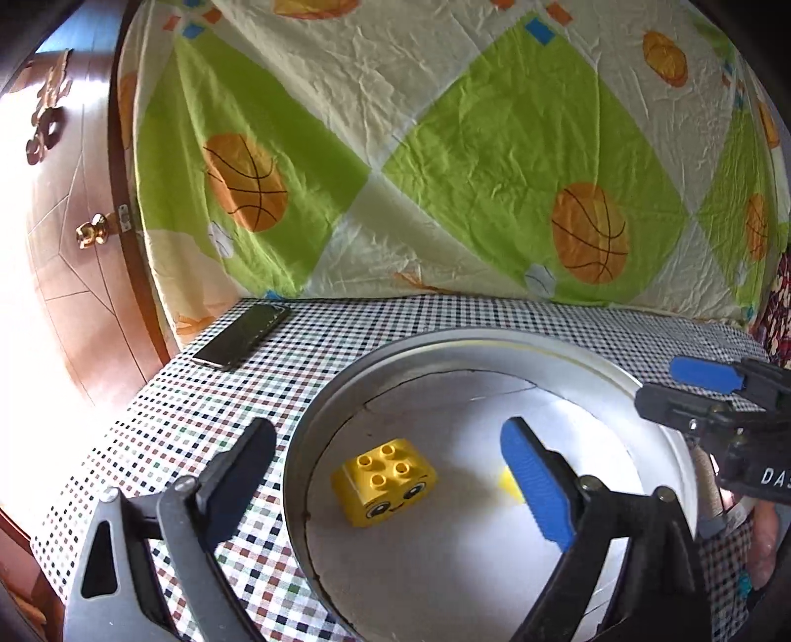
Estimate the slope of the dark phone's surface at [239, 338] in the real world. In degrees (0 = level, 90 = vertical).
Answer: 1°.
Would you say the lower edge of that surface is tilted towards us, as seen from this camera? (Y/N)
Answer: Y
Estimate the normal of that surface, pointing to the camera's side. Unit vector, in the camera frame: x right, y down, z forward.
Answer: (-0.03, -0.87, -0.49)
